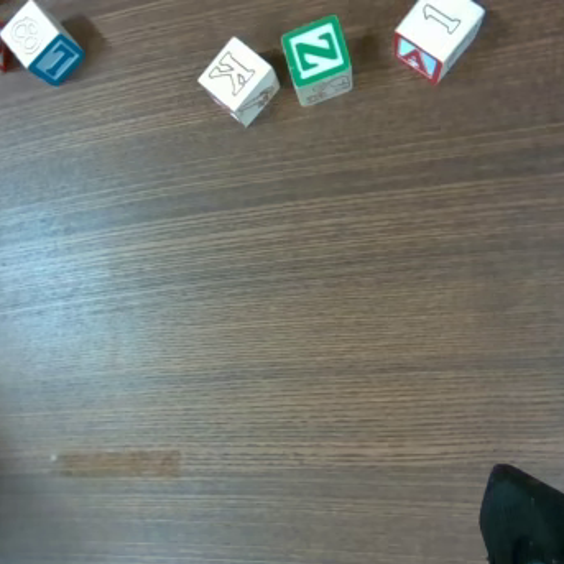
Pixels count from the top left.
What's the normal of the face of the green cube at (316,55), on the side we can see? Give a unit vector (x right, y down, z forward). (-0.14, 0.02, -0.99)
